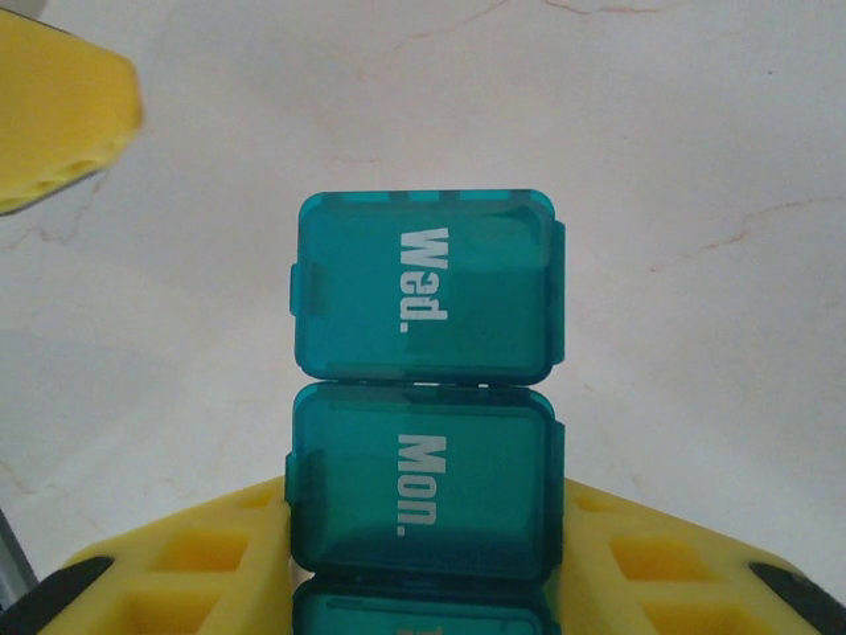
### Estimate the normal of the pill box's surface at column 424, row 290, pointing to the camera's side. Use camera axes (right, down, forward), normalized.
(-0.15, -0.04, -0.99)

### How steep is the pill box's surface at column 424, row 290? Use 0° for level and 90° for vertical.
18°

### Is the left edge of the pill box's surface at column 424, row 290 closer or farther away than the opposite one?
farther away

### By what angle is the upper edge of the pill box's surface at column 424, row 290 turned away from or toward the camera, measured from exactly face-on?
5° away from the camera

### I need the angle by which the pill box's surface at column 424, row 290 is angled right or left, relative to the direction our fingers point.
10° left

